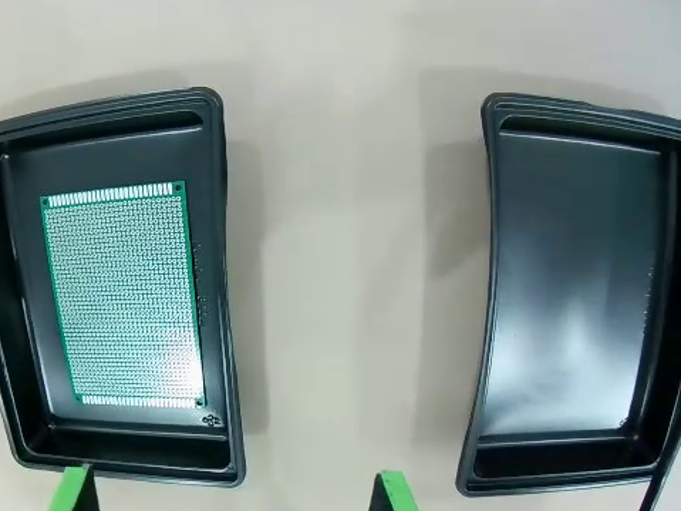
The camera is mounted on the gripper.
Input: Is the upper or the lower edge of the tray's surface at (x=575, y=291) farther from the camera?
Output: Lower
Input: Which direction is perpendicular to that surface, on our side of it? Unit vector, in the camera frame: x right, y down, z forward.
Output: x=0.03, y=0.19, z=-0.98
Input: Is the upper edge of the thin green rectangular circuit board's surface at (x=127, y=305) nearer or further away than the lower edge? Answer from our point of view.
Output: Nearer
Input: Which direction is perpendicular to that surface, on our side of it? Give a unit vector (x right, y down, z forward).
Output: x=0.03, y=0.20, z=-0.98
